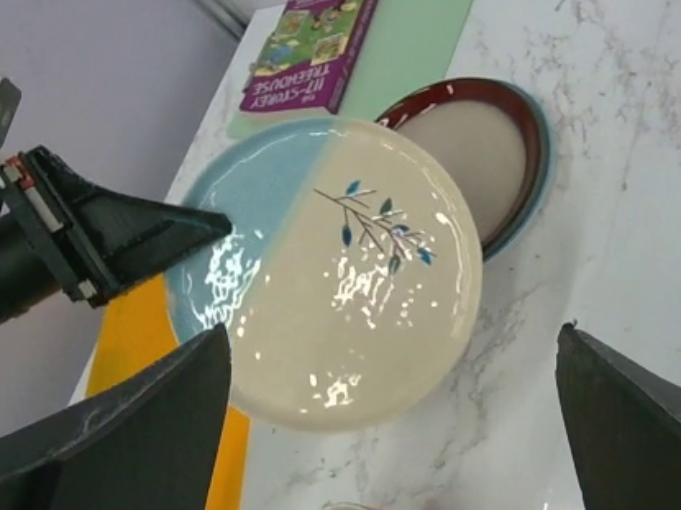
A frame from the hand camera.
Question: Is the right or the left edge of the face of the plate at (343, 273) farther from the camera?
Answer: left

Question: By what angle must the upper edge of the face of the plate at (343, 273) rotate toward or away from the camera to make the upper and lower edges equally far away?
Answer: turn it 7 degrees toward the camera

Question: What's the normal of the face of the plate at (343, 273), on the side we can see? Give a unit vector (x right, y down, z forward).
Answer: [-0.21, -0.14, -0.97]

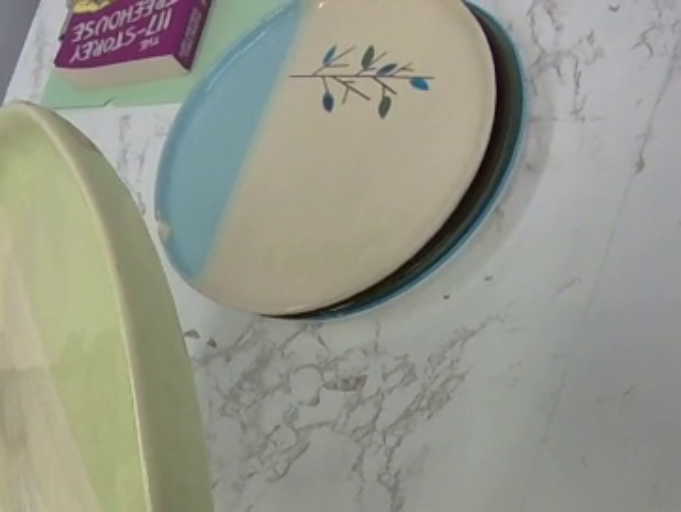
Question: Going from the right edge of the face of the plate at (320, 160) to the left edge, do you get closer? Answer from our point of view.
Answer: no

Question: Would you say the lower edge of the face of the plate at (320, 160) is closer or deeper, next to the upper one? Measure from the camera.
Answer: closer

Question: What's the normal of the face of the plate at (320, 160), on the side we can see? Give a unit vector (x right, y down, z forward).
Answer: [-0.39, -0.43, -0.81]

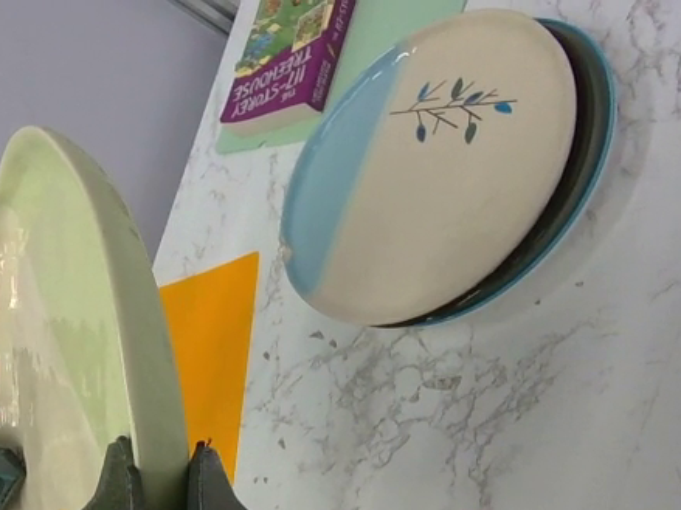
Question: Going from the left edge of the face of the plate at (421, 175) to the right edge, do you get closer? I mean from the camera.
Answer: yes

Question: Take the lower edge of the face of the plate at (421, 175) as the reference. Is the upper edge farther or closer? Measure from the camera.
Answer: farther

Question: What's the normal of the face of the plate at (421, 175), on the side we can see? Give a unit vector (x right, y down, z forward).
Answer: [-0.64, -0.36, -0.68]

